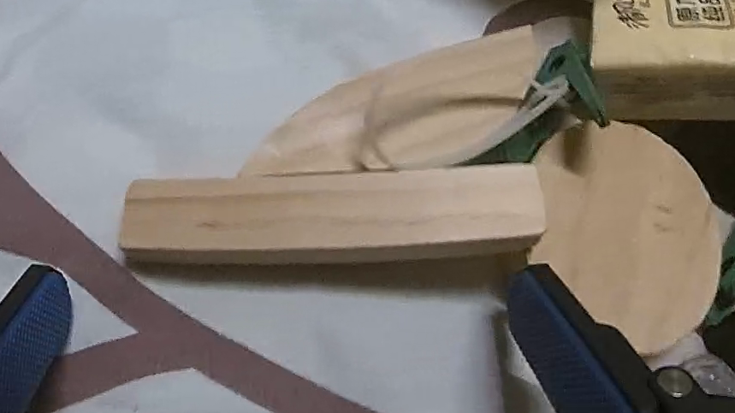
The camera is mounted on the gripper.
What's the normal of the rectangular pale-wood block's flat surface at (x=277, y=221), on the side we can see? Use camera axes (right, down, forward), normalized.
[0.03, -0.36, -0.93]

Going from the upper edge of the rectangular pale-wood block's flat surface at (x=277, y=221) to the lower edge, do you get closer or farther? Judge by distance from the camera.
closer

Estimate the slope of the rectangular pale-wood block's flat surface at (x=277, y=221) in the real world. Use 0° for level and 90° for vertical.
10 deg

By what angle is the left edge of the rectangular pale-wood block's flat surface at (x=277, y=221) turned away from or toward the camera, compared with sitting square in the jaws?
7 deg away

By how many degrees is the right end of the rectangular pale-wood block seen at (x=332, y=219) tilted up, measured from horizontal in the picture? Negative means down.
2

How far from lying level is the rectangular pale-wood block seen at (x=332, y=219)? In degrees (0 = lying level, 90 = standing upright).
11 deg

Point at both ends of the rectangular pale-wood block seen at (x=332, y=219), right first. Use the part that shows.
(x=544, y=206) and (x=119, y=221)

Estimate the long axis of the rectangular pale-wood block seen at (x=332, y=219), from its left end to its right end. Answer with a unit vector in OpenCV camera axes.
[1.00, -0.04, 0.03]

